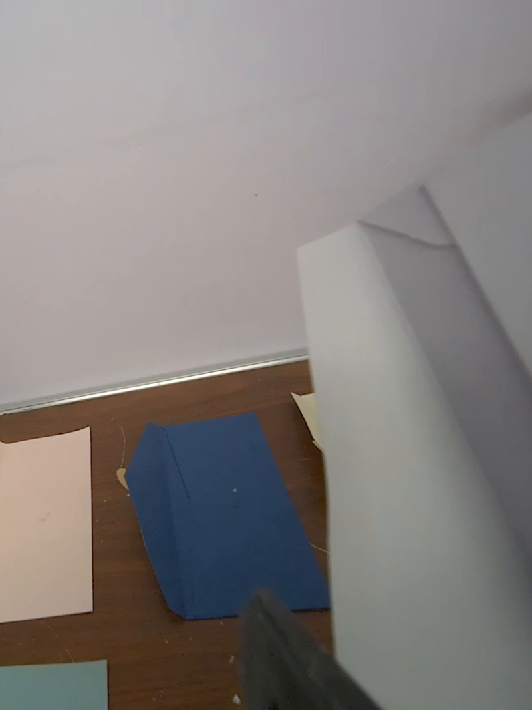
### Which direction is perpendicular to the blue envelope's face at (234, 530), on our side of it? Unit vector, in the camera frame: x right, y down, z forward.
[-0.02, -0.84, -0.54]

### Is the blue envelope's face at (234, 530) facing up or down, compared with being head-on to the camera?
Up.

